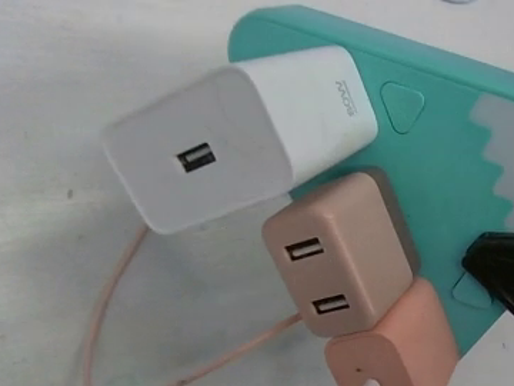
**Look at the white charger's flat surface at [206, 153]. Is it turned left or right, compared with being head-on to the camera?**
left

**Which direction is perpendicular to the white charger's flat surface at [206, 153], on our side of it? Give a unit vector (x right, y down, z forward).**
x=-0.39, y=0.30, z=-0.87

